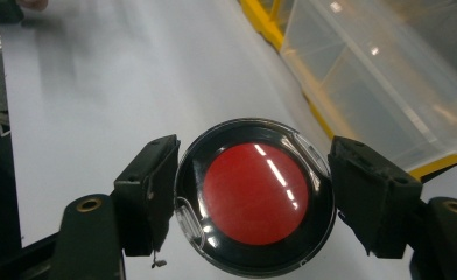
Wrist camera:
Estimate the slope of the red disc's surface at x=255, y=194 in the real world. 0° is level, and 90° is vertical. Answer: 8°.
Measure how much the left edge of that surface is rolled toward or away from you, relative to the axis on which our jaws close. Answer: 2° away.
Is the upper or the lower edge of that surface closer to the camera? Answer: Lower.
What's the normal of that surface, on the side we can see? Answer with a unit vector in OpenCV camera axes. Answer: [-0.03, -0.50, -0.86]
